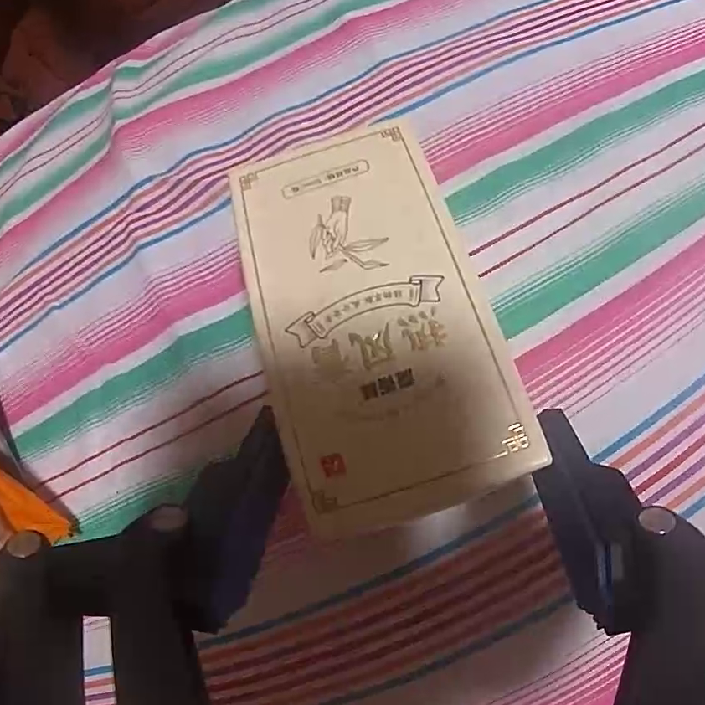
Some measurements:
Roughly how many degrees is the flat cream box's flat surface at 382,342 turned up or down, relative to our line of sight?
up by 21°

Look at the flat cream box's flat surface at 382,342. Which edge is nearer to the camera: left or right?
right

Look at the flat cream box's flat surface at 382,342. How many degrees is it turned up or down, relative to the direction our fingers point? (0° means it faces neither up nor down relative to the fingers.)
up by 42°

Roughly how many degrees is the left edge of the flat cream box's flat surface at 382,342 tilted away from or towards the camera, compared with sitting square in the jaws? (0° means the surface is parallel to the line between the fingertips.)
away by 8°

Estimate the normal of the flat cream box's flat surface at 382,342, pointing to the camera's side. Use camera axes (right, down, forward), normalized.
[-0.24, -0.33, -0.91]

